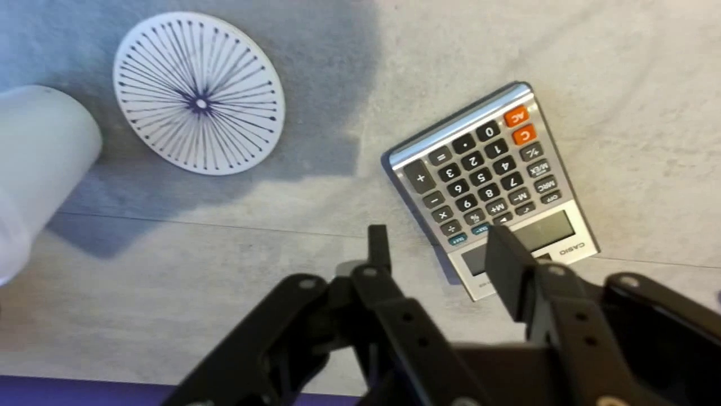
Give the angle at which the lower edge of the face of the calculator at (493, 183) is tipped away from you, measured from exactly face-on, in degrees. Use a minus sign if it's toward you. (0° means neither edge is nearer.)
29
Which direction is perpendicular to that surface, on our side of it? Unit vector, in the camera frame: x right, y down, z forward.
x=-0.03, y=0.51, z=-0.86
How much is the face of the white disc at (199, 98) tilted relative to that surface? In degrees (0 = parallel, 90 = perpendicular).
3 degrees
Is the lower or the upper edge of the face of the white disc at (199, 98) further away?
the lower edge
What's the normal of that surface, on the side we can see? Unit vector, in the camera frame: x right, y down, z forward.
x=0.00, y=0.55, z=-0.83
